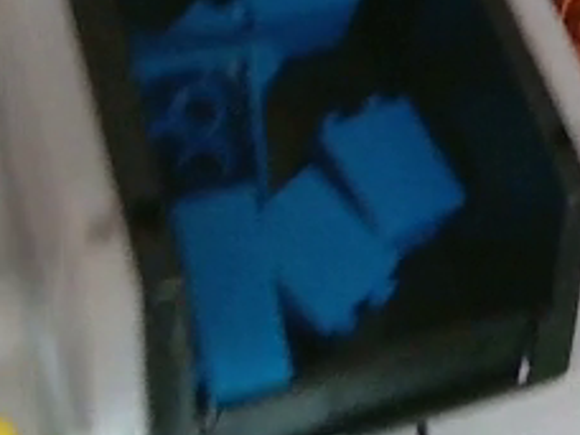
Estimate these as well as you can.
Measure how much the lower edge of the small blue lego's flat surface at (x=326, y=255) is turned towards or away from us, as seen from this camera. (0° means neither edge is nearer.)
19 degrees towards us.
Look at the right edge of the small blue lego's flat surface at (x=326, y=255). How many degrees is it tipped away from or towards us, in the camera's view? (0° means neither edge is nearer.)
18 degrees away from us.
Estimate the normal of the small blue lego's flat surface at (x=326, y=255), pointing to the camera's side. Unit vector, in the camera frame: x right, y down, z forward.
[0.26, -0.35, -0.90]
